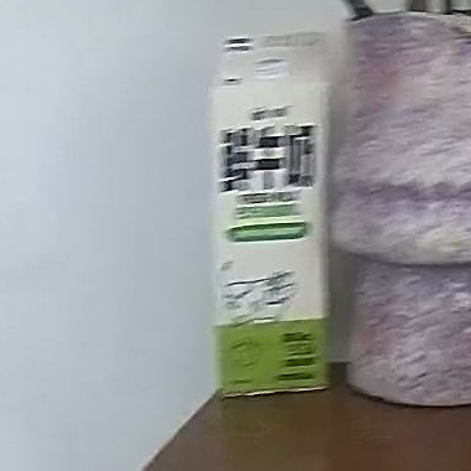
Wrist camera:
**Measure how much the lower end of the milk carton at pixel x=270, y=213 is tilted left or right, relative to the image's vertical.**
1 degree right

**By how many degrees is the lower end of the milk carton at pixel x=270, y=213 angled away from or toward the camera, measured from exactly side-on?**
7 degrees away from the camera

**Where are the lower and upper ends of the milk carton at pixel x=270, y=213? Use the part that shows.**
x=277, y=392 and x=272, y=35

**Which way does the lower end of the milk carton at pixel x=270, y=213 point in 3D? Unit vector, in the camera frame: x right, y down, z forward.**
[0.06, 0.99, 0.13]

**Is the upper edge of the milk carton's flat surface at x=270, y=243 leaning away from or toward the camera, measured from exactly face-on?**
Toward the camera

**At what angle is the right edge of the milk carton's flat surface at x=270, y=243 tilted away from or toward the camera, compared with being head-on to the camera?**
5 degrees toward the camera

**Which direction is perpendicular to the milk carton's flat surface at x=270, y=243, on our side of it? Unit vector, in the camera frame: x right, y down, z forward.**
[-0.11, 0.14, -0.98]

